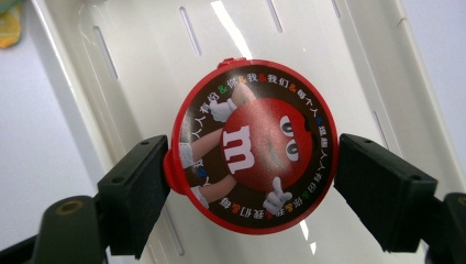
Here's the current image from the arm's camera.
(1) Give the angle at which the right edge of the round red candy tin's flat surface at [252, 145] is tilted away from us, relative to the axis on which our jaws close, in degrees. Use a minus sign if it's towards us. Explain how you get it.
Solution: Normal (right, down, forward): x=0.13, y=-0.07, z=-0.99
Line between the fingertips: x=1.00, y=0.01, z=0.01
Result: 7
